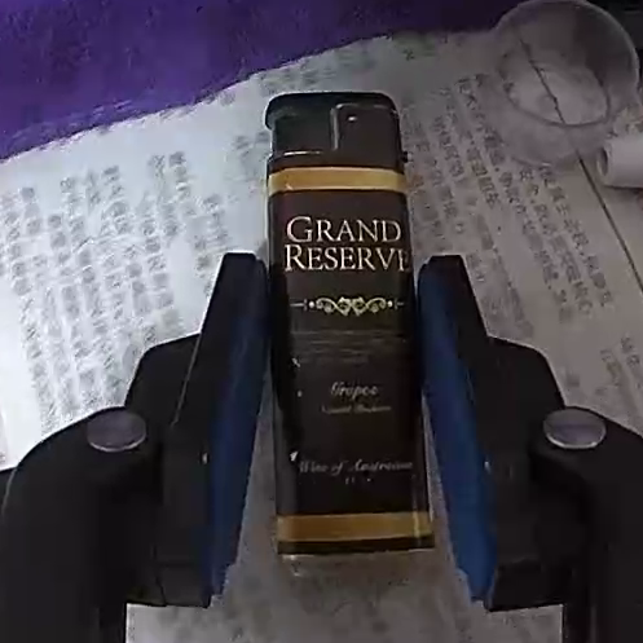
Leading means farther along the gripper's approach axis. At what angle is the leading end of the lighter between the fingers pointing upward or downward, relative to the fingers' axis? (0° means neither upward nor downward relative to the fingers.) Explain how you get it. Ends: upper column 328, row 92; lower column 353, row 554
Axis, lower to upper (right, down, forward): [-0.04, -0.97, 0.23]
Fingers: [0.01, -0.54, 0.84]
Result: up by 44 degrees
